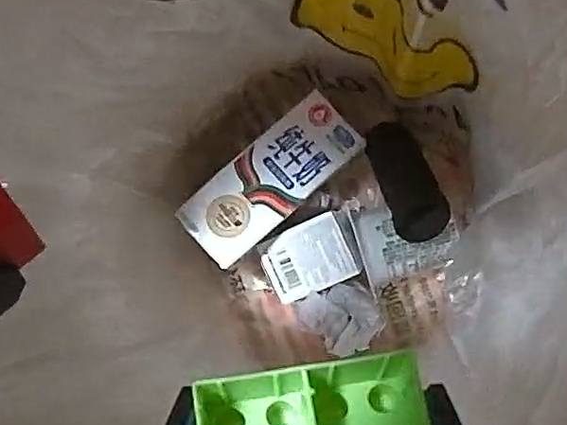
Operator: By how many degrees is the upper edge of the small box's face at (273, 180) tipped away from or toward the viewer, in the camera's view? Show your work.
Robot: Normal (right, down, forward): [-0.04, -0.09, -1.00]
Result: away by 8°
